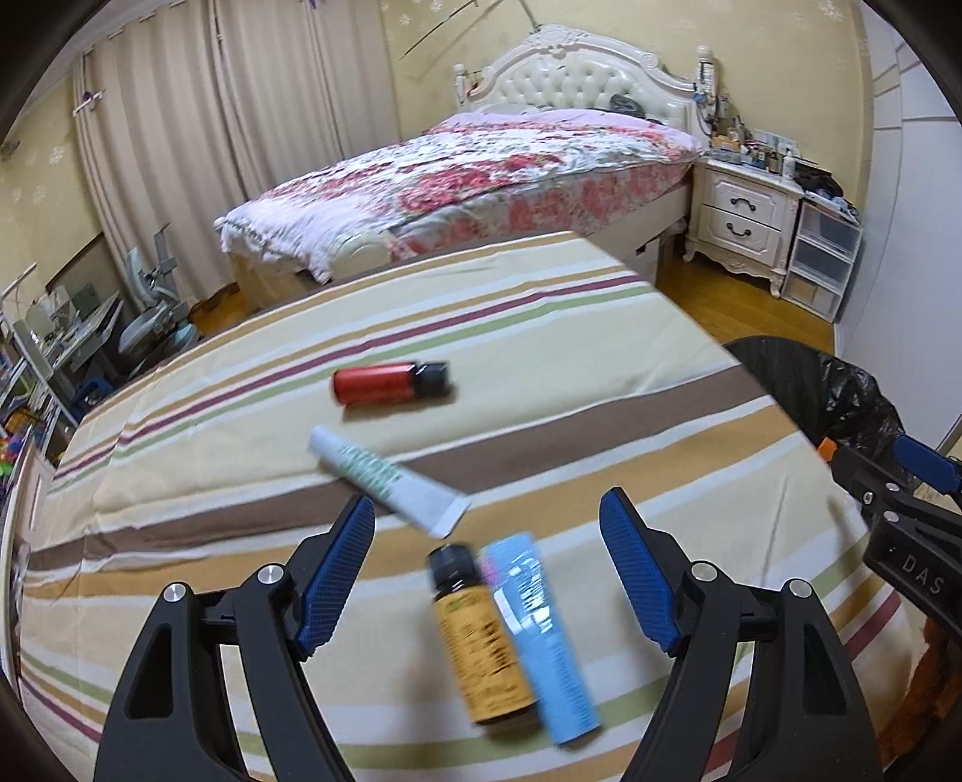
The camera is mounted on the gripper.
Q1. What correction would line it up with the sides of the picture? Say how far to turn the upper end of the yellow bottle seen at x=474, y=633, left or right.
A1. turn it 19 degrees right

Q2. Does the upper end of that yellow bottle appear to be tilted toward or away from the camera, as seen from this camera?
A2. away from the camera

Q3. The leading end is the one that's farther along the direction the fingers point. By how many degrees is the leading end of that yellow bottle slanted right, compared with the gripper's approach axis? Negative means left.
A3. -19

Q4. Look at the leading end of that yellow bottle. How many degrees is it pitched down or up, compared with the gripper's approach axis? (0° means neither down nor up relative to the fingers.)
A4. 26 degrees up

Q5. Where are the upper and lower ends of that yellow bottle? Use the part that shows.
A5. x=446, y=545 and x=505, y=718

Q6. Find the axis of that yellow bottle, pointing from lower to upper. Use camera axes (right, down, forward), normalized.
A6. x=-0.30, y=-0.61, z=0.73

